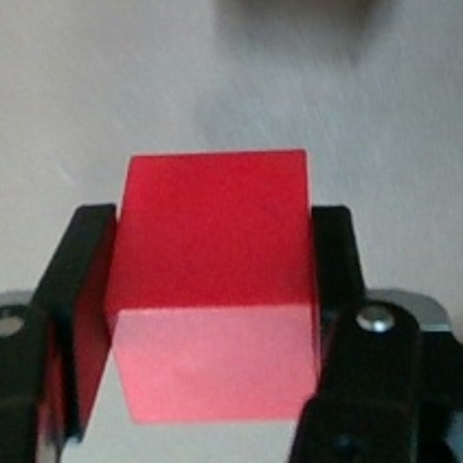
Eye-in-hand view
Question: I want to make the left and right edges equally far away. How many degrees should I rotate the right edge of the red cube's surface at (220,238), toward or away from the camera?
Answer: turn it 6 degrees away from the camera

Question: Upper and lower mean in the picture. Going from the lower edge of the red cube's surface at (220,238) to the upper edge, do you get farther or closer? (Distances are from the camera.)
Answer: farther

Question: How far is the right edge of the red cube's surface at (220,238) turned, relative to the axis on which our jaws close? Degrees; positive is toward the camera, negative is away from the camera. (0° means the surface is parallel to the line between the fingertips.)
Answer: 3

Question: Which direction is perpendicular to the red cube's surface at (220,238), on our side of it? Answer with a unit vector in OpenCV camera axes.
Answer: x=-0.08, y=-0.63, z=-0.77

